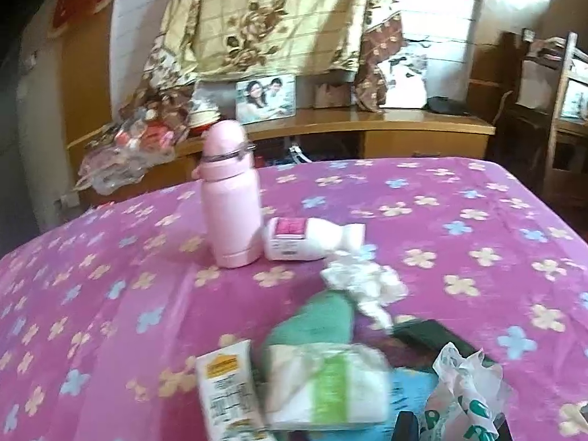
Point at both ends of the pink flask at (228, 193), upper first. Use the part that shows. (223, 120) and (240, 266)
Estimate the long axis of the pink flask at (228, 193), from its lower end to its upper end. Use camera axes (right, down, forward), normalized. (-0.10, -0.93, -0.35)
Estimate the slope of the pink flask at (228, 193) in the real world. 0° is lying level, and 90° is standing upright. 85 deg
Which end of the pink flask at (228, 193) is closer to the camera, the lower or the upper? upper
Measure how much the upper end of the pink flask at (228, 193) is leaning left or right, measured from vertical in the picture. 6 deg left
